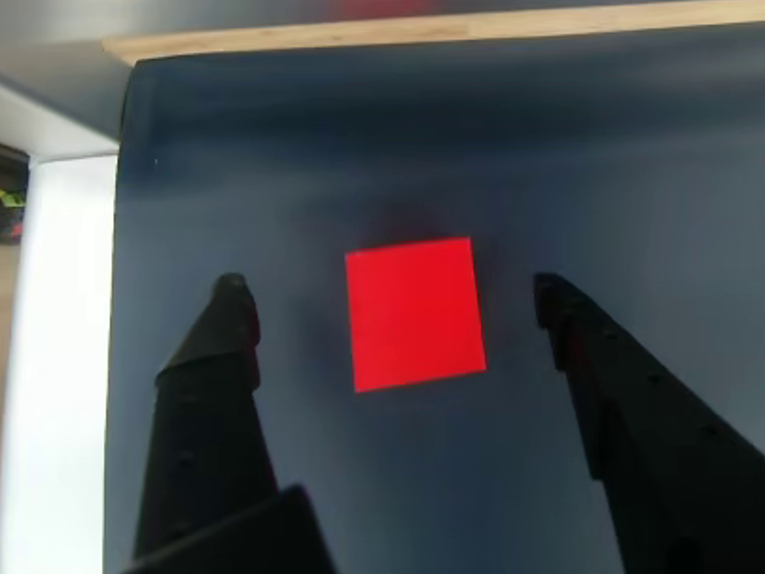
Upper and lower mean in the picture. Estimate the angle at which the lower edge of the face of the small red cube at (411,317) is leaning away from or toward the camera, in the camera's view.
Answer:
away from the camera by 7°
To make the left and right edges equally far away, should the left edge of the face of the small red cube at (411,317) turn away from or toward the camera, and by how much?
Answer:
0°
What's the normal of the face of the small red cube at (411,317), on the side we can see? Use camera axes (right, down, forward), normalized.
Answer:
(-0.05, 0.06, -1.00)
